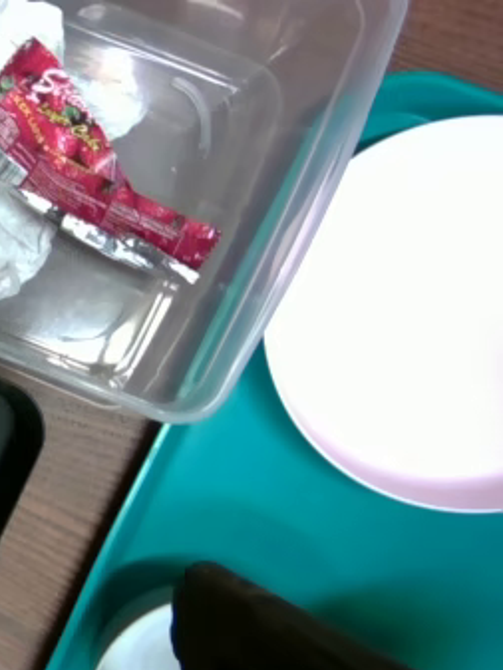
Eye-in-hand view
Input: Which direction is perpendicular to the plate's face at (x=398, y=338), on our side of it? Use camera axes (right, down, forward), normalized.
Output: [0.41, 0.01, -0.91]
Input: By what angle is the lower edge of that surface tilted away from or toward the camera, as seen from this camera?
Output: 2 degrees away
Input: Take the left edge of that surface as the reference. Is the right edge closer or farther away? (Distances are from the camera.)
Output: farther away
